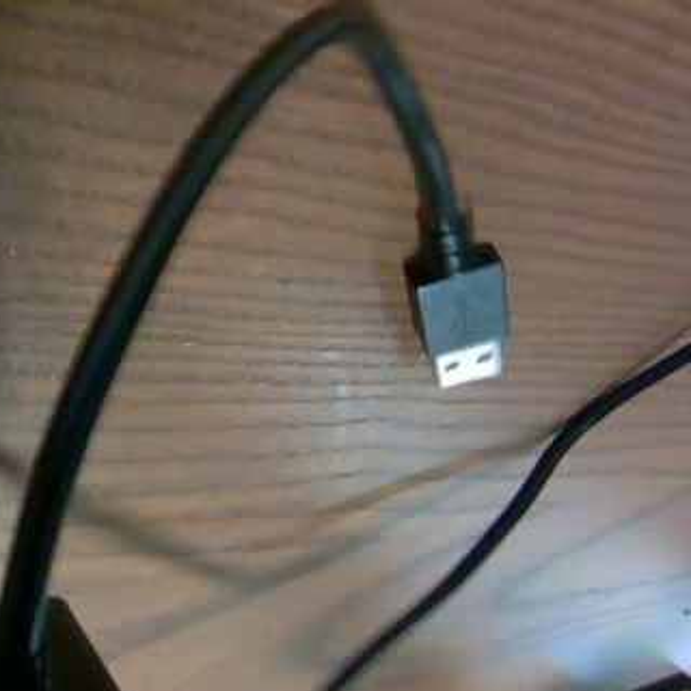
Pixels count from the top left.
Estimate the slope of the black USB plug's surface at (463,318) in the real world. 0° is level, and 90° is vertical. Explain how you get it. Normal (right, down, forward): (0.45, 0.61, -0.66)
Up: (0.67, 0.51, -0.55)
Result: 15°.
